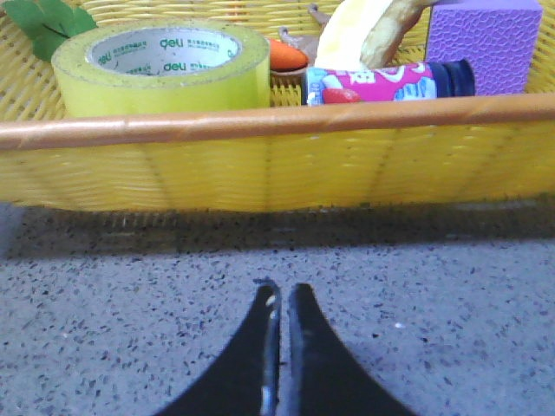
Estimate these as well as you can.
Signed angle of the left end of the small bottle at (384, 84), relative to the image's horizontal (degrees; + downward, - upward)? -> 4
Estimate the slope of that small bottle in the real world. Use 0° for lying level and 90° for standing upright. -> 4°
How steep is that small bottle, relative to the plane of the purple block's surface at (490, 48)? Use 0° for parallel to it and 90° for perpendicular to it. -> 15°
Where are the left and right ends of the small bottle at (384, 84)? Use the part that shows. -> (301, 89) and (475, 78)
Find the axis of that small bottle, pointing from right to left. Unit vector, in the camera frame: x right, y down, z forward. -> [-1.00, 0.05, 0.06]
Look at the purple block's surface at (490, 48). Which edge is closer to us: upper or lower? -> Upper
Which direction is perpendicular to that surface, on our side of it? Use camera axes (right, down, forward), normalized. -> [-0.27, 0.59, -0.76]
